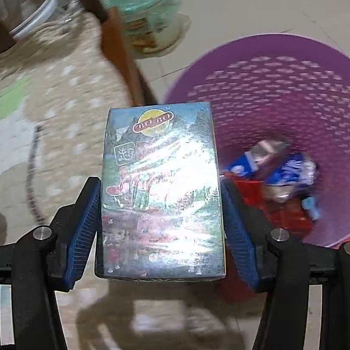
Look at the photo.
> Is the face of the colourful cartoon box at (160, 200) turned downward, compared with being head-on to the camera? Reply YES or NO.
NO
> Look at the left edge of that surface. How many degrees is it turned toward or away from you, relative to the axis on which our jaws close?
away by 8 deg
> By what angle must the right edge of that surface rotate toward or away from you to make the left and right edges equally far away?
turn it away from me by 8 deg
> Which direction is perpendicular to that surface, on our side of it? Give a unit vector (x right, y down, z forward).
[-0.08, -0.31, -0.95]
